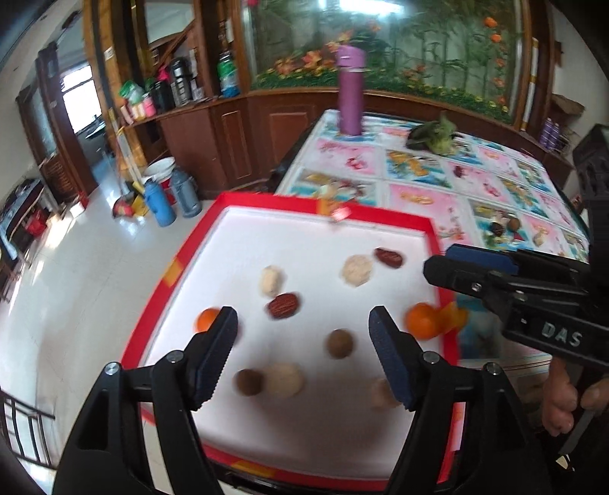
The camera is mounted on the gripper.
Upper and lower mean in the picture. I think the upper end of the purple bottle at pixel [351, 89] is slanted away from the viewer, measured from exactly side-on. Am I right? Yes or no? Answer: No
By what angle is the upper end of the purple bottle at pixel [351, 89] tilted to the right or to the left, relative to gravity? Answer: 2° left
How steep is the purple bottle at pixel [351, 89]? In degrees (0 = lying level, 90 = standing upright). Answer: 87°
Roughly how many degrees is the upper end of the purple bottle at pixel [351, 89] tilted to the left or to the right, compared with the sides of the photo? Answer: 0°
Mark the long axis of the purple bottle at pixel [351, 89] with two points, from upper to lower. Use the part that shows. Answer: [351, 45] and [350, 135]
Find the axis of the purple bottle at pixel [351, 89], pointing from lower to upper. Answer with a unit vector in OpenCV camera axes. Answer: (-0.06, -0.66, -0.75)
